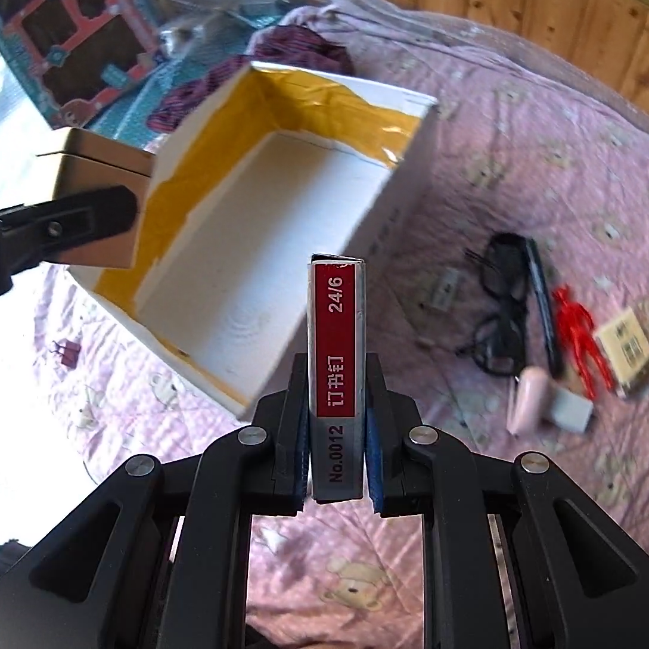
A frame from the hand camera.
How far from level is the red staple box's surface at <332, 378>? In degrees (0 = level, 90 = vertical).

29 degrees

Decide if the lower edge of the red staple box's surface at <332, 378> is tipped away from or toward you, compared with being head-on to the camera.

away from me

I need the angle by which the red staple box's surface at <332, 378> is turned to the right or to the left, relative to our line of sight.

5 degrees to the right

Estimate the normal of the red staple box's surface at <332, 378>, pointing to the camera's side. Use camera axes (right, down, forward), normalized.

[0.06, 0.14, -0.99]

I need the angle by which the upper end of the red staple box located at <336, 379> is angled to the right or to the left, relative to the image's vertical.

0 degrees

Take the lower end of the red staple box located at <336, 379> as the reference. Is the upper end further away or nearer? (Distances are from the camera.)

nearer

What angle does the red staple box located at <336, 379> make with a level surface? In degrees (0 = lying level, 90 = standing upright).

26 degrees

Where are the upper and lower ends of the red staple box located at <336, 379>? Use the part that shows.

<337, 254> and <335, 504>

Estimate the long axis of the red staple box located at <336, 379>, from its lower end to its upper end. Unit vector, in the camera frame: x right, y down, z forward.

[0.00, -0.99, -0.14]

